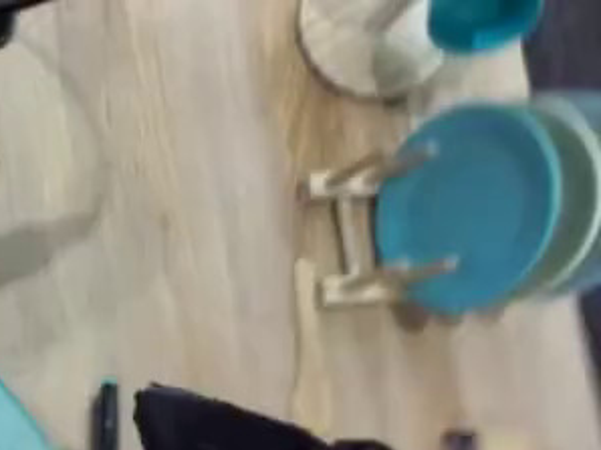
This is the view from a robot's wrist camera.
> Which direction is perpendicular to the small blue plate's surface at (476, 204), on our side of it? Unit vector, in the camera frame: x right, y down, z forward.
(-0.80, -0.04, -0.60)
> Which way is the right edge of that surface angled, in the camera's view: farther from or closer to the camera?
closer
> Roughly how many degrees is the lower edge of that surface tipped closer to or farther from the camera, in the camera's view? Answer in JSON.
{"direction": "closer", "degrees": 5}
